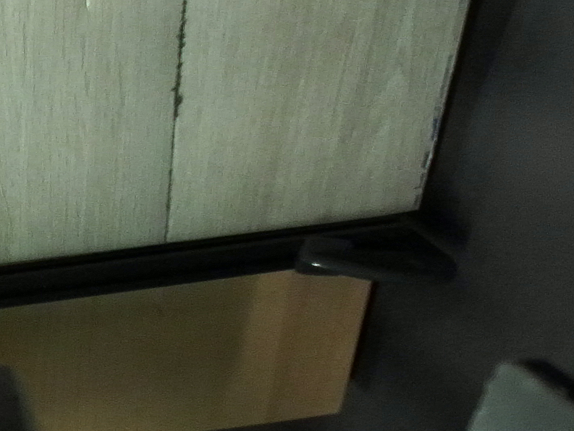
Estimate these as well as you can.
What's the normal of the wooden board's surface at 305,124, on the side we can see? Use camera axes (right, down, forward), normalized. x=0.44, y=0.38, z=-0.81
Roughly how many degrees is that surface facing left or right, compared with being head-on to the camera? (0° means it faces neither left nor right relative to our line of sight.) 28 degrees right
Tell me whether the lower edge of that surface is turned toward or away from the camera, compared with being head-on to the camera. away from the camera
